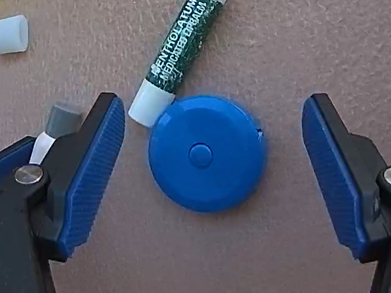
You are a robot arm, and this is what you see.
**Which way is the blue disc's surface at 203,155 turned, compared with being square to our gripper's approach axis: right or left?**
Left.

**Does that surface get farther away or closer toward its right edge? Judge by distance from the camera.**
Closer.

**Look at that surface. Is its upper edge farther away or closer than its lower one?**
Closer.

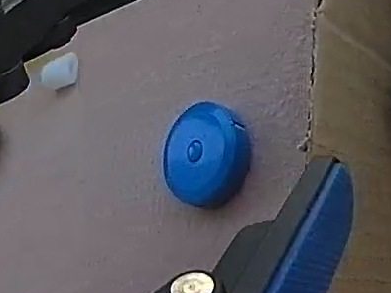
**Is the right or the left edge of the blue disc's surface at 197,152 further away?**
Left.

